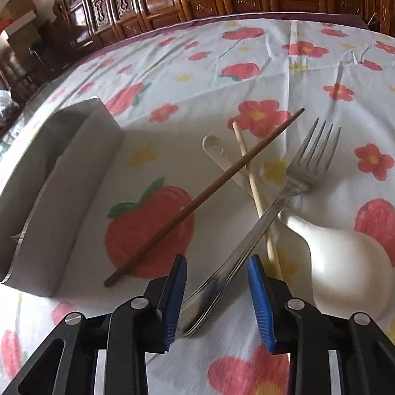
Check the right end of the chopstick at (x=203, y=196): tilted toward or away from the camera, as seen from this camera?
away from the camera
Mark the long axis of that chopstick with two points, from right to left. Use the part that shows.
(x=304, y=109) and (x=105, y=286)
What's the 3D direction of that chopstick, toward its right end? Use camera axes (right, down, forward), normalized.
x=0.74, y=-0.66, z=0.09
